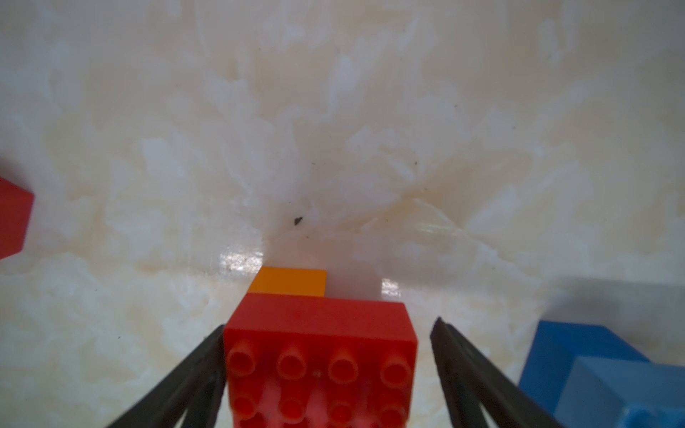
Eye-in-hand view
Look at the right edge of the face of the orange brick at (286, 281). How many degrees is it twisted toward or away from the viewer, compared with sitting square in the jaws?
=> 3 deg away from the viewer
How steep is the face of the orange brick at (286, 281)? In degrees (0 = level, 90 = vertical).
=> 87 deg
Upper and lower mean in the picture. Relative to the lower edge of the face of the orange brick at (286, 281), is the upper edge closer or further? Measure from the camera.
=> further
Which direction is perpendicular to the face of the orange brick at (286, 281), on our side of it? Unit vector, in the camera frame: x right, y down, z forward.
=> x=0.07, y=-0.94, z=-0.33
